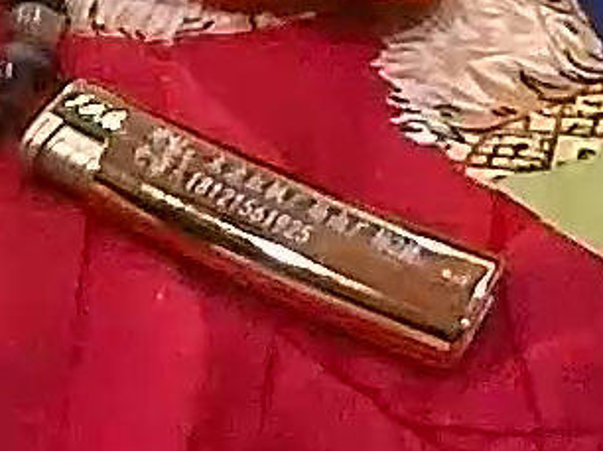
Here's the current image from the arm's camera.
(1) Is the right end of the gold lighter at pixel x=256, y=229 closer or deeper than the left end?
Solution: Closer
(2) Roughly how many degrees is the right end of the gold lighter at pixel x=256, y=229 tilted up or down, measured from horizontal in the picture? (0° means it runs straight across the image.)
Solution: 25° down
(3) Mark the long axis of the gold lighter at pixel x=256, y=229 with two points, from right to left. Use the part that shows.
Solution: x=484, y=325 and x=33, y=116
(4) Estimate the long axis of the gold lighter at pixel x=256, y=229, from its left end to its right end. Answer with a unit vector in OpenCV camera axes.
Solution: (0.87, 0.43, -0.24)
